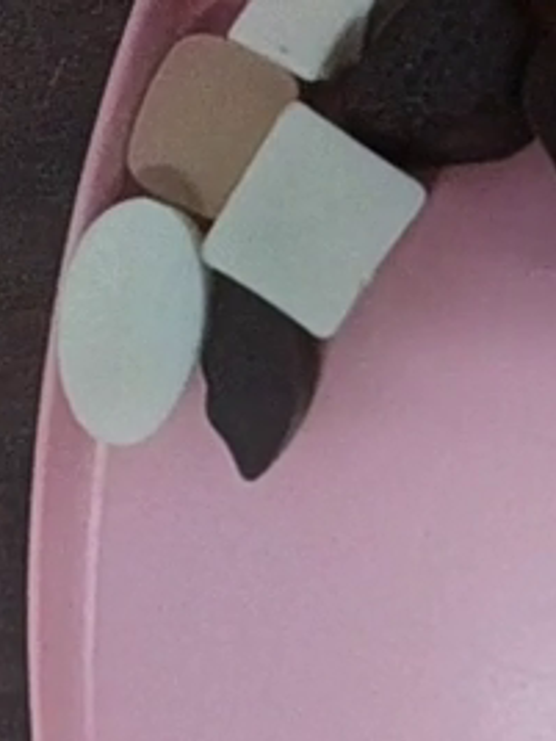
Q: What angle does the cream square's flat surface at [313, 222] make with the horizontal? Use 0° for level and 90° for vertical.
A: 1 degree
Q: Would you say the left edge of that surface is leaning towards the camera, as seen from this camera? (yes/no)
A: no
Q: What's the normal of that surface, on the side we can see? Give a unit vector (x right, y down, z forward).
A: (-0.38, 0.19, -0.90)
